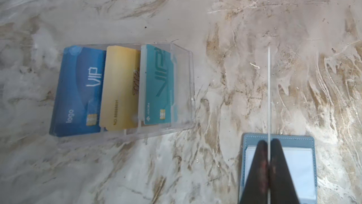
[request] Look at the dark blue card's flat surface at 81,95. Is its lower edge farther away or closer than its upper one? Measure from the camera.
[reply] Closer
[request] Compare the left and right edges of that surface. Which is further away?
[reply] The right edge
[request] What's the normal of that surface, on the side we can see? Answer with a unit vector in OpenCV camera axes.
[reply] [0.51, -0.16, -0.84]
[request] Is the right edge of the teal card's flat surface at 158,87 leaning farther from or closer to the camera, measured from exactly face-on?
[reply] Farther from the camera
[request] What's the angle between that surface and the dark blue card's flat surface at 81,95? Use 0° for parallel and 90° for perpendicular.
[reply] 20°
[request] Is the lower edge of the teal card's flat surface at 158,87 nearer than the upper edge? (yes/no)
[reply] Yes
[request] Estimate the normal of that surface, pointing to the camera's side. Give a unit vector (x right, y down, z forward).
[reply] [0.78, -0.15, -0.61]
